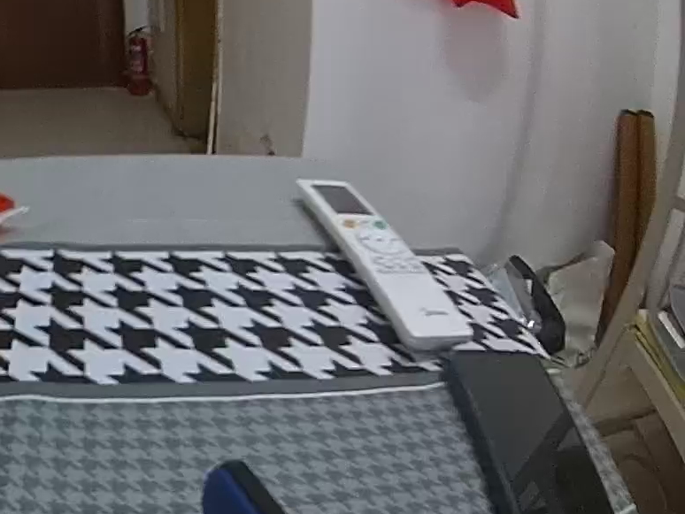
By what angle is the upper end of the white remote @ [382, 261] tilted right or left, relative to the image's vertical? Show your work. Ends: upper [308, 169]; lower [447, 358]
Result: Left by 36 degrees.
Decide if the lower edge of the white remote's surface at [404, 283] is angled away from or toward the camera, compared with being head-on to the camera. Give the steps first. Normal (right, down, forward): [0.25, -0.84, -0.48]
Result: Toward the camera.
